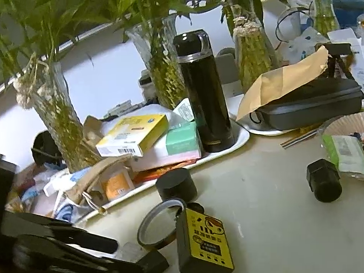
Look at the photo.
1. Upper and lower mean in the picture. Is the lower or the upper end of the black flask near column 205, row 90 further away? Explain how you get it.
Ends: lower column 220, row 151; upper column 189, row 31
Axis, upper to lower (right, down, forward): (0.29, 0.88, 0.37)
Result: Lower
